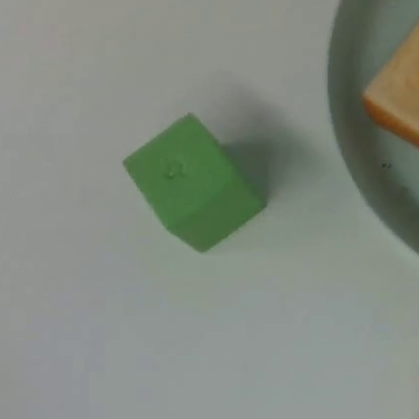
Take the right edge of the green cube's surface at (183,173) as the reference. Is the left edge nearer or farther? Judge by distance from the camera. Farther.
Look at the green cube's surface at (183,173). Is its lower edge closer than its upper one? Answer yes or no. Yes.
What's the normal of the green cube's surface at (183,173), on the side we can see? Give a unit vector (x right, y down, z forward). (-0.33, -0.29, -0.90)
